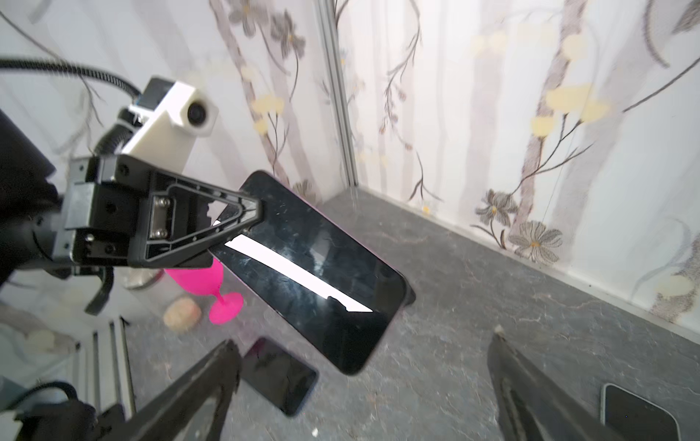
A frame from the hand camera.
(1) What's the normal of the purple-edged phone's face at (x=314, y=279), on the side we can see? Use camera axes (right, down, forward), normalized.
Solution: [-0.16, -0.21, -0.97]
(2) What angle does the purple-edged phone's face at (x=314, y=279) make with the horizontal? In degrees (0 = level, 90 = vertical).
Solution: 40°.
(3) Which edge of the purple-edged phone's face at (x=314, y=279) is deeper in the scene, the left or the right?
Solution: Left.
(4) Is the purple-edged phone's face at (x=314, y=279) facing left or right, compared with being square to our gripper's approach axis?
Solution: Left.
